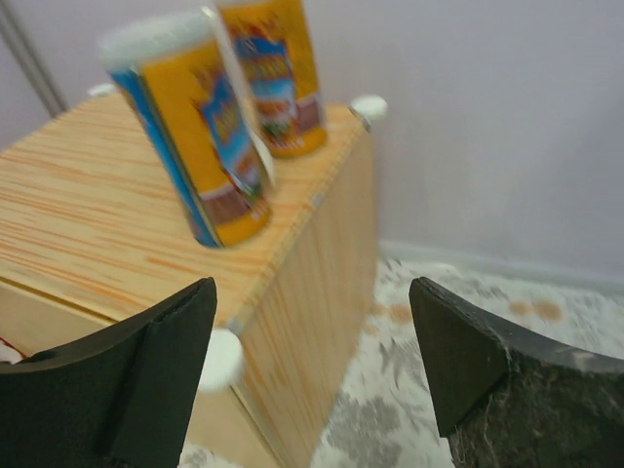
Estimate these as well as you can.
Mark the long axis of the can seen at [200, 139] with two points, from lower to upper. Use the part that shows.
[243, 240] and [150, 18]
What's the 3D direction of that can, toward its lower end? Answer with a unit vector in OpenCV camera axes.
[0.19, 0.74, 0.64]
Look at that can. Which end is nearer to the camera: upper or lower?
The upper end
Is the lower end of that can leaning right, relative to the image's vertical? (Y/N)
Y
